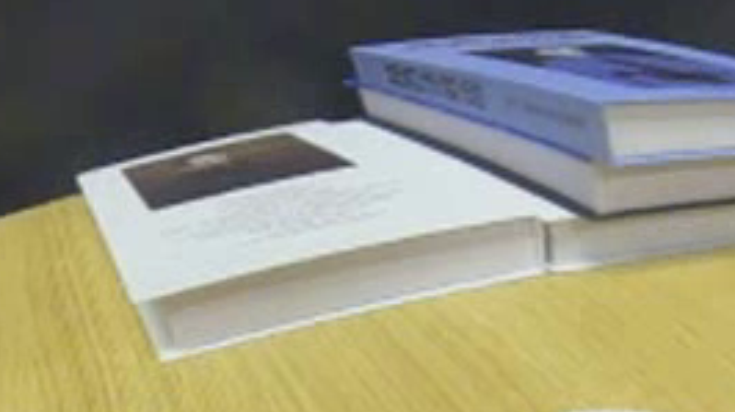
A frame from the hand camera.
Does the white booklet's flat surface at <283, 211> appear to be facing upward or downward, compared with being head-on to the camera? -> Upward
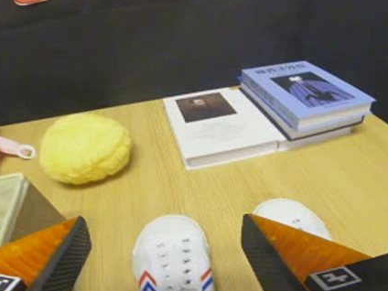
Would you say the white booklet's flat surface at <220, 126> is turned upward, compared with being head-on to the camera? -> Yes
